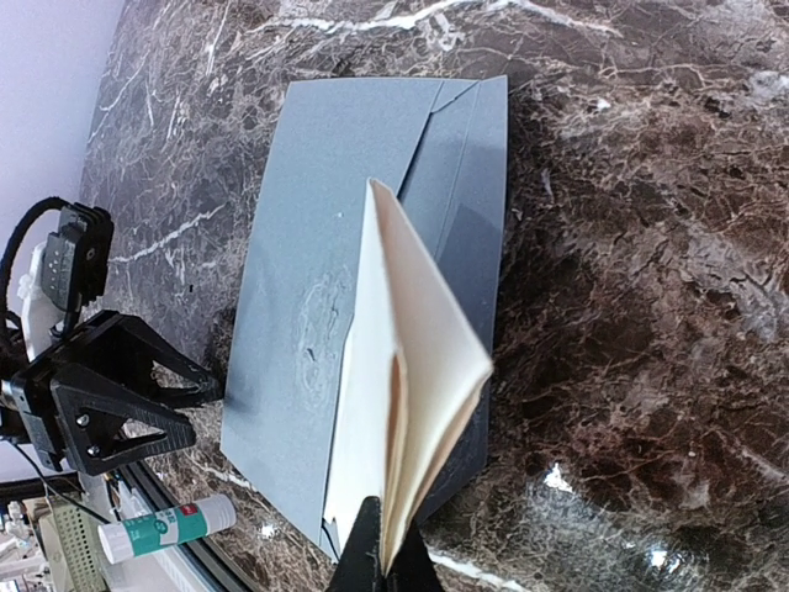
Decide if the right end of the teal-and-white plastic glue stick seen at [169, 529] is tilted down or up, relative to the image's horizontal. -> Up.
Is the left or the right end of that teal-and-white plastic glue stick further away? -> Right.
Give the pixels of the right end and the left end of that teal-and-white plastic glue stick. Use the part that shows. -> [234, 508] and [103, 546]
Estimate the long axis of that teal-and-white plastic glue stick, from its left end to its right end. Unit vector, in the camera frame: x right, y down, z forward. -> (0.59, 0.01, 0.81)
